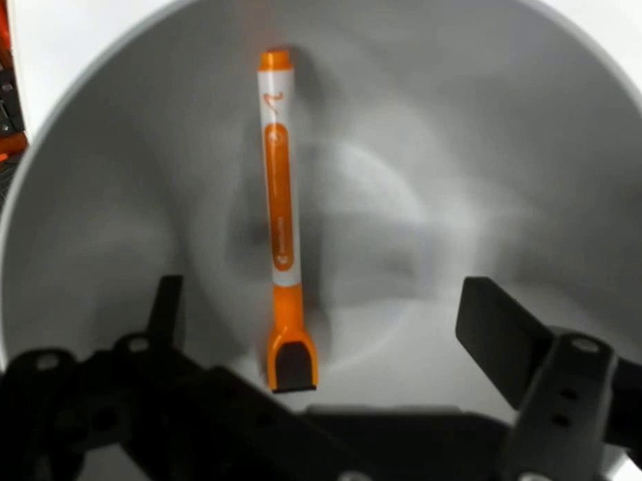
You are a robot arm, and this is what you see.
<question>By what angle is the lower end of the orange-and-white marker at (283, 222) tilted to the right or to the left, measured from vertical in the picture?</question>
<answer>4 degrees to the right</answer>
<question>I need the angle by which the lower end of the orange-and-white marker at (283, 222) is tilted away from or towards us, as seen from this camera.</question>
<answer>27 degrees away from us</answer>
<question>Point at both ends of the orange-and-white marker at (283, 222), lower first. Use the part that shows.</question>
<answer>(295, 392) and (271, 50)</answer>
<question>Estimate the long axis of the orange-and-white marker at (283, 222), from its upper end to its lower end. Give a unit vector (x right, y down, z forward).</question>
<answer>(0.03, 0.90, 0.44)</answer>
